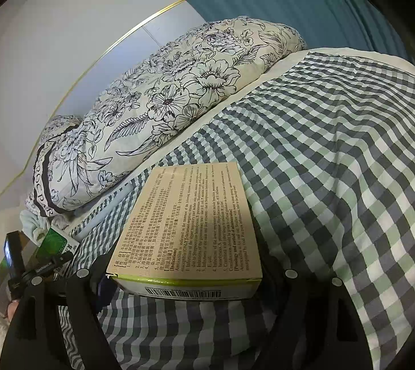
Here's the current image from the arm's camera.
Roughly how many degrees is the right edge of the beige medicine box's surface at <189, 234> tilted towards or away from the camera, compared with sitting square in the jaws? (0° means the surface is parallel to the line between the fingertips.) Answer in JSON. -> {"direction": "towards", "degrees": 5}
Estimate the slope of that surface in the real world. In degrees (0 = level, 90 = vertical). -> 34°
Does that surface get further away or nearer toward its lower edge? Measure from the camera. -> Nearer
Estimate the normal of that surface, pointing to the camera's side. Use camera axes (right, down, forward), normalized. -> [-0.03, -0.87, -0.49]
